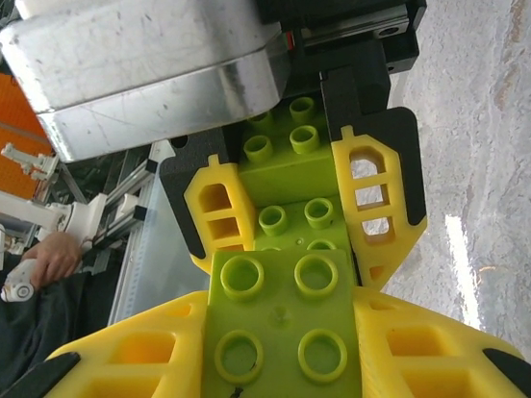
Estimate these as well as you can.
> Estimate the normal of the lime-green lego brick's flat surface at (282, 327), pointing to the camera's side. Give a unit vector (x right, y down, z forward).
[-0.09, -0.53, -0.84]
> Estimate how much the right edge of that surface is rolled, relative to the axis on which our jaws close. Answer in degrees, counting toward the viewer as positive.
3
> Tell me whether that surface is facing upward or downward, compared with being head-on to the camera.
up
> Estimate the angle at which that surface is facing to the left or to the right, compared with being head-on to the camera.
3° left
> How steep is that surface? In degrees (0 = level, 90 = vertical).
46°
